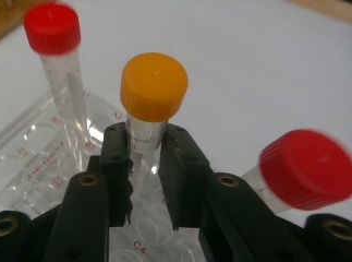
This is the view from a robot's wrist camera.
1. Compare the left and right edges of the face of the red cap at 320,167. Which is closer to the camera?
The left edge.
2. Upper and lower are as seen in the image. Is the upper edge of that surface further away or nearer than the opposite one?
Further away.
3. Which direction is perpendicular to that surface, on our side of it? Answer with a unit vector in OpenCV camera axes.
x=0.20, y=-0.48, z=-0.86
